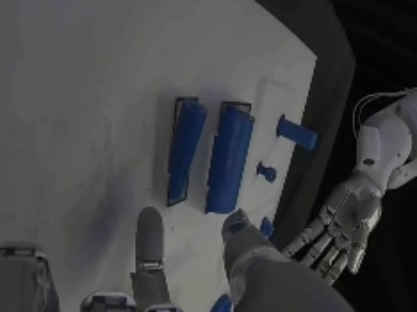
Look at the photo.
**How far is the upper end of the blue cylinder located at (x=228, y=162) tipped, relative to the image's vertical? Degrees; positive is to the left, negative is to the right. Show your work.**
Ends: upper (x=240, y=108); lower (x=217, y=214)
Result: -12

